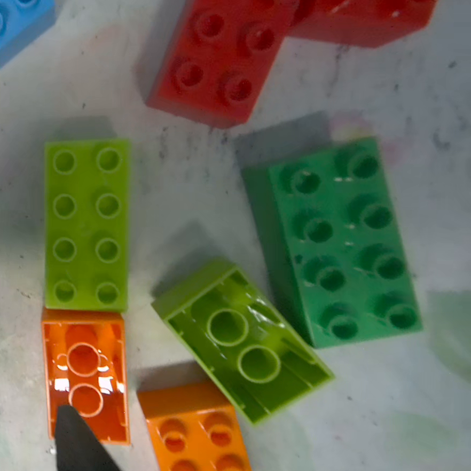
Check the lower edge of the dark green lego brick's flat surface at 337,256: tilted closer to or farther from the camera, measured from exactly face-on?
farther

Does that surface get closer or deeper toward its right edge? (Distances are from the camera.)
deeper

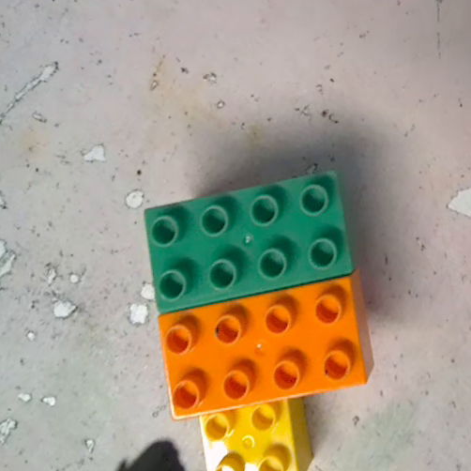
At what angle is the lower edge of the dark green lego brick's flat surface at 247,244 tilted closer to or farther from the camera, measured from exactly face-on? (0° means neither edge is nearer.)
5° farther

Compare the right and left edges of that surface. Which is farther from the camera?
left

